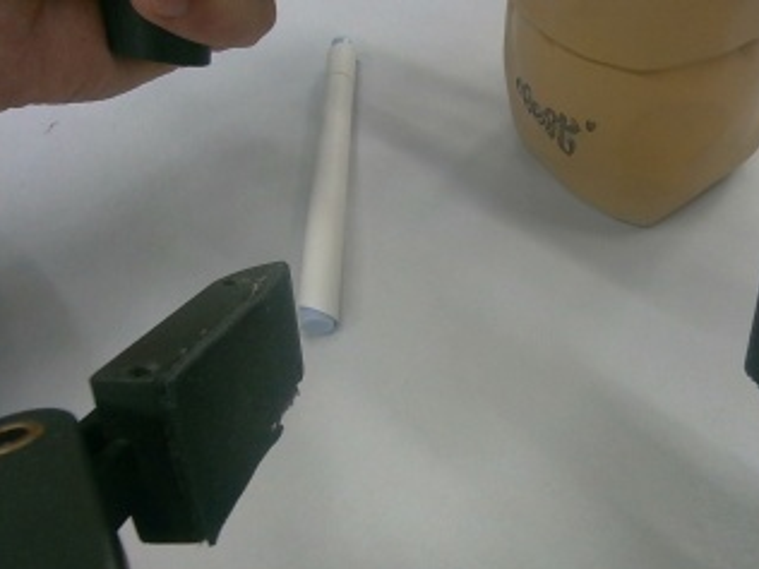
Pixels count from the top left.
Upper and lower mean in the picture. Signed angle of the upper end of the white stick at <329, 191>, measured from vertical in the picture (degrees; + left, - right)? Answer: -5
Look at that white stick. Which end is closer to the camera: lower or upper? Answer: The lower end.
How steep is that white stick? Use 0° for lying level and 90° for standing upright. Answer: 1°.
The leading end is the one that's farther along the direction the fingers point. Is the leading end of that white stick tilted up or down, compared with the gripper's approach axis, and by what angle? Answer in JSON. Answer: {"direction": "up", "degrees": 41}
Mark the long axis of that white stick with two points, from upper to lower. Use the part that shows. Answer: <344, 39> and <316, 333>
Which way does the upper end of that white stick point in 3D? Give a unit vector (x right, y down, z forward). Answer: x=0.02, y=-0.84, z=0.54
